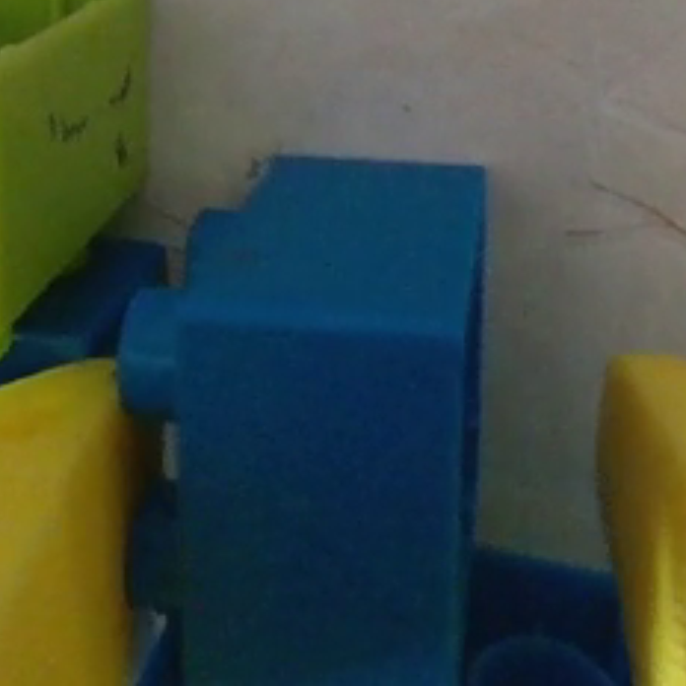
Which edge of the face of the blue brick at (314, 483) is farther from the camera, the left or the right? left
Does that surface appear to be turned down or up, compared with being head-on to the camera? down
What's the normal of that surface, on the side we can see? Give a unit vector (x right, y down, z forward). [-0.14, 0.47, -0.87]
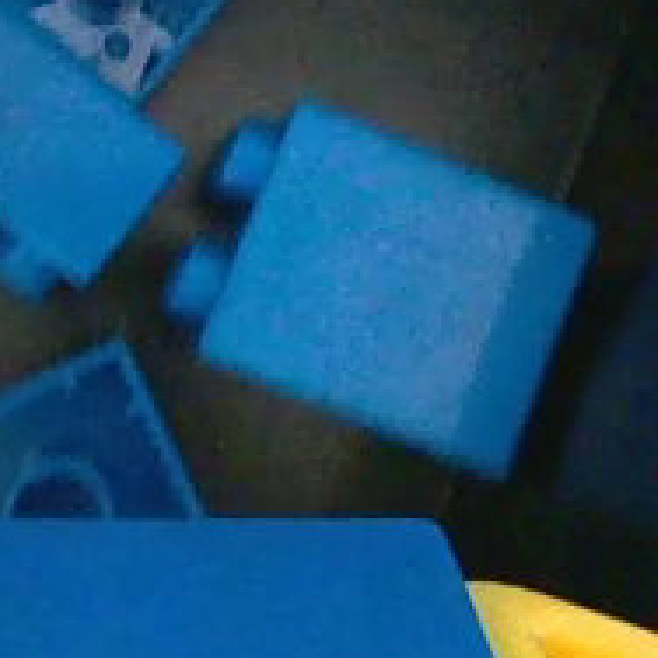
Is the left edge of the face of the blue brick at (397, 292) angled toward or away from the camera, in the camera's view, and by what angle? toward by 12°
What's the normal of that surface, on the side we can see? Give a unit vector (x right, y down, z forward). [0.16, 0.03, -0.99]
